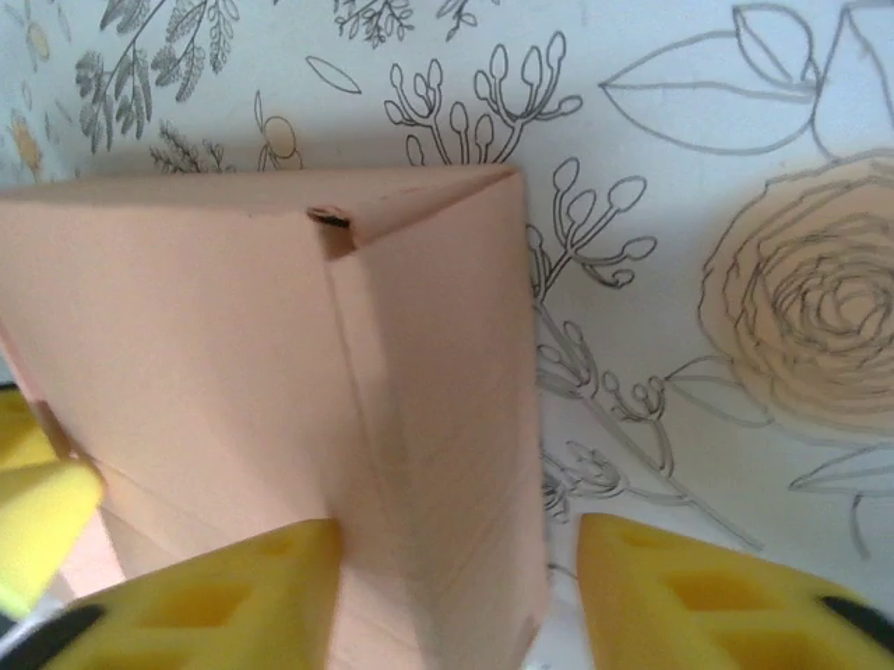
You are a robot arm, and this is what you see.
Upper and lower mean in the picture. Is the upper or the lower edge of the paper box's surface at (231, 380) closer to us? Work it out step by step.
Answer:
Normal (right, down, forward): (-0.56, 0.42, -0.71)
Result: Upper.
